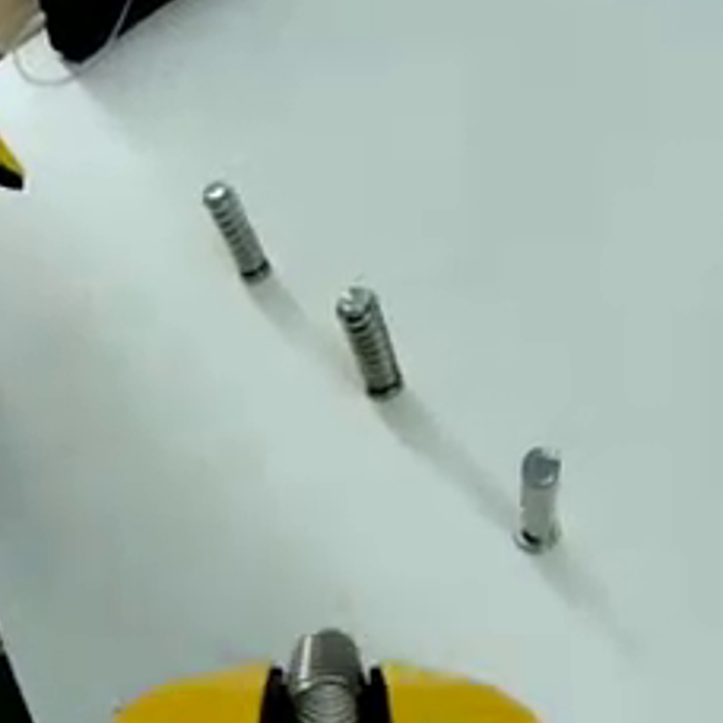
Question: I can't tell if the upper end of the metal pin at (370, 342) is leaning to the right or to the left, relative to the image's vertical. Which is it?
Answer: Left

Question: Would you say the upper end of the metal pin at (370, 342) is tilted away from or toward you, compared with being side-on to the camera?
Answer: Toward

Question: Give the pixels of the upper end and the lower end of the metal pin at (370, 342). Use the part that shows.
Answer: (351, 288) and (389, 396)

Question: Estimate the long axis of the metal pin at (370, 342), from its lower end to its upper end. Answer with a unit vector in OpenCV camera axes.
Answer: x=-0.22, y=-0.57, z=-0.79

